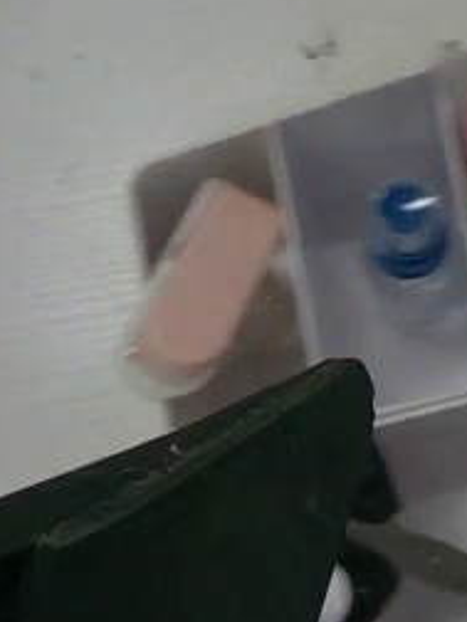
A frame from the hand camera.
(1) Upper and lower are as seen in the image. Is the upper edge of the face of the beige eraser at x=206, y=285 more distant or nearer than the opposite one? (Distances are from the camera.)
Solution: more distant
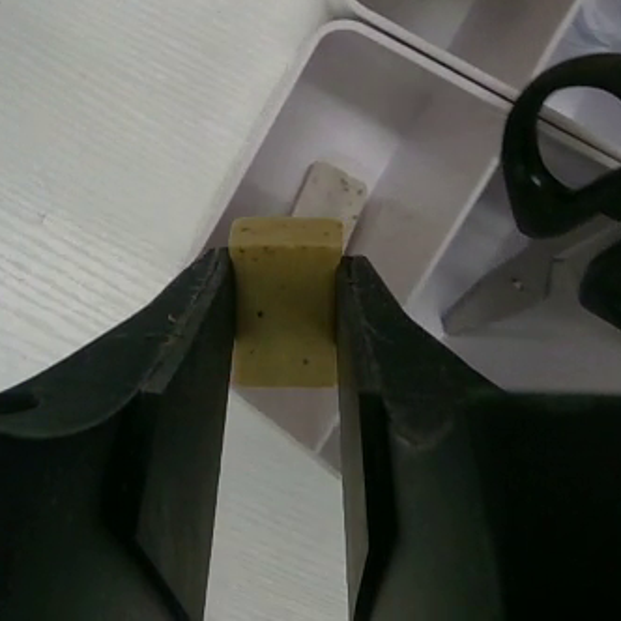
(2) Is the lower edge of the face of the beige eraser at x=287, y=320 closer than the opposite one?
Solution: nope
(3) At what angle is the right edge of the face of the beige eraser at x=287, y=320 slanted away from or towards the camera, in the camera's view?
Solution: towards the camera by 4°
